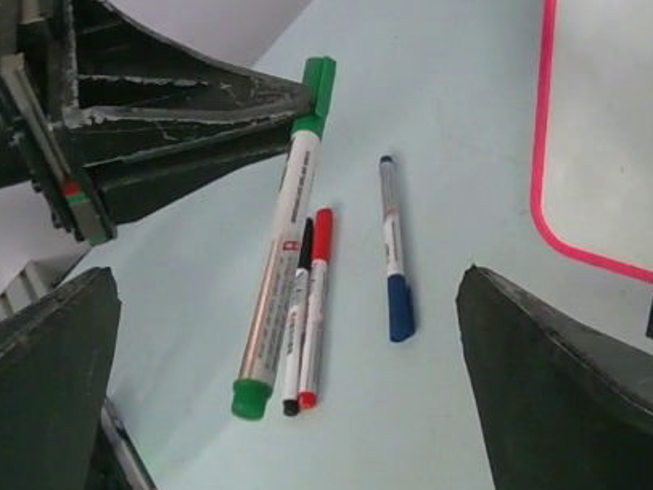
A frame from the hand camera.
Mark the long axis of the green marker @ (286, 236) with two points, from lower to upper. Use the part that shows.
(247, 419) and (324, 57)
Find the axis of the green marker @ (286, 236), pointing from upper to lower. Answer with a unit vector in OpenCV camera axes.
[-0.13, 0.79, -0.60]
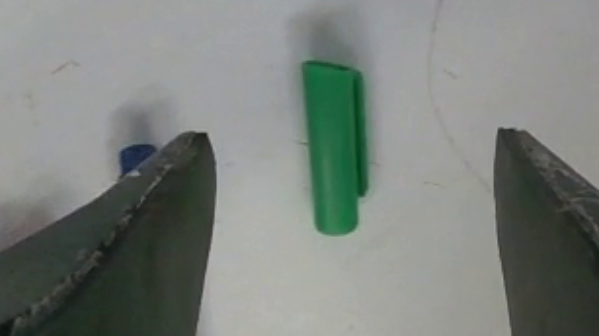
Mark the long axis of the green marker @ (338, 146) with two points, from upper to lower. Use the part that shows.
(338, 60) and (337, 233)
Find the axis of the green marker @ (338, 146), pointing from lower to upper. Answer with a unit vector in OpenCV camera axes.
[-0.01, -0.96, -0.29]
